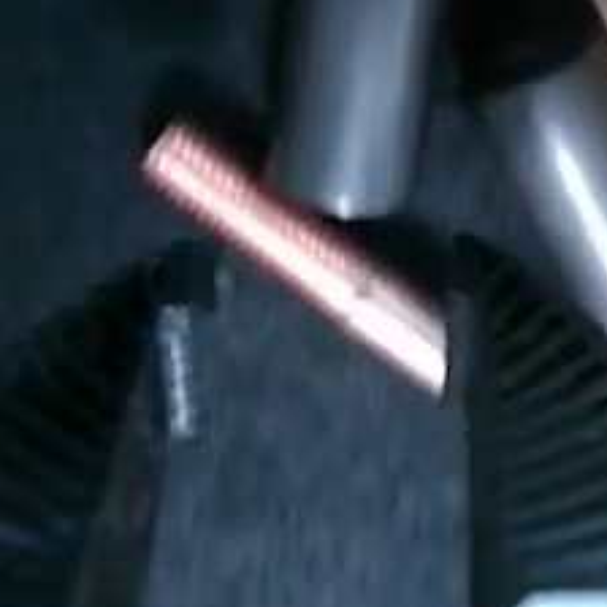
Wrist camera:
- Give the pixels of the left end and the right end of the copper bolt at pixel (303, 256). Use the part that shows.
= (151, 146) and (458, 369)
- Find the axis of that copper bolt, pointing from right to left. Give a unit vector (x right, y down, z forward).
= (-0.79, -0.56, -0.27)
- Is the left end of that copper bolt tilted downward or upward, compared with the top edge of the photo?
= Up.
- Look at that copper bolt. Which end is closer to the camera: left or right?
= Left.
